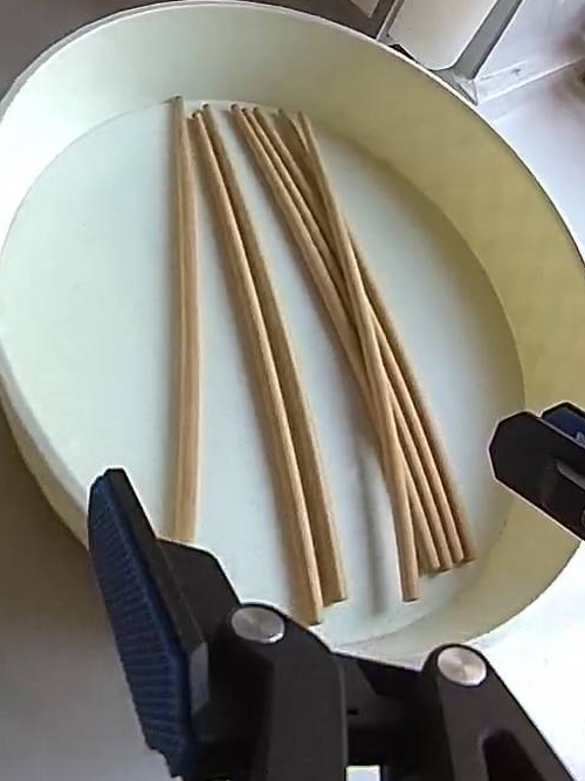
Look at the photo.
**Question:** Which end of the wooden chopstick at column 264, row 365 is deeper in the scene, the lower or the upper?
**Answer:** The upper end

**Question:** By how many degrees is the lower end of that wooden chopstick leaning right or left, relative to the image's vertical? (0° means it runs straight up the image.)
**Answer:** Right by 13°

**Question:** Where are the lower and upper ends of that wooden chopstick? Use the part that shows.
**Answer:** column 310, row 621 and column 192, row 113

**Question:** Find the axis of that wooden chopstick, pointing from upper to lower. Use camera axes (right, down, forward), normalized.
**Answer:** (0.23, 0.91, -0.33)

